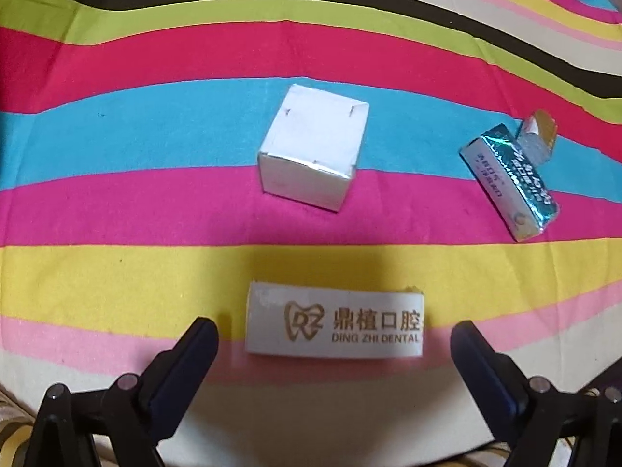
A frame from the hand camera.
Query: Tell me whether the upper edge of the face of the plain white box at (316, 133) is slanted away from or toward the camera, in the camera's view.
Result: Away from the camera.
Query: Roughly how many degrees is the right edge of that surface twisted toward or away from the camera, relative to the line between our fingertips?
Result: Away from the camera by 9°.
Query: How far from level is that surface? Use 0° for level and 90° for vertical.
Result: 3°.
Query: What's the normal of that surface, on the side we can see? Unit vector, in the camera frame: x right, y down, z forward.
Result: (0.10, -0.29, -0.95)
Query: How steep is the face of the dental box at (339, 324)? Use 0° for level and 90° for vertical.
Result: 1°.
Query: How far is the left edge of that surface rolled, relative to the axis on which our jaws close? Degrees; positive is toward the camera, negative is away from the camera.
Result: 11
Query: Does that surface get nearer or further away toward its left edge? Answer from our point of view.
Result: Nearer.
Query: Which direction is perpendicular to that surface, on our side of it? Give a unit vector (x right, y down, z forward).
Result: (0.14, -0.24, -0.96)
